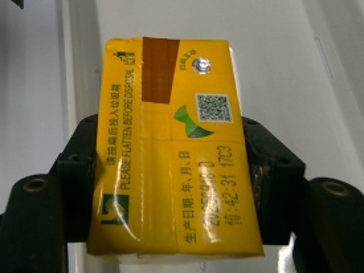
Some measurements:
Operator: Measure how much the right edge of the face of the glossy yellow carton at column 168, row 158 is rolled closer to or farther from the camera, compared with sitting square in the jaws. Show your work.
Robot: Normal (right, down, forward): (0.13, -0.34, -0.93)
Line between the fingertips: (0.99, 0.00, 0.16)
Result: Closer by 1°.
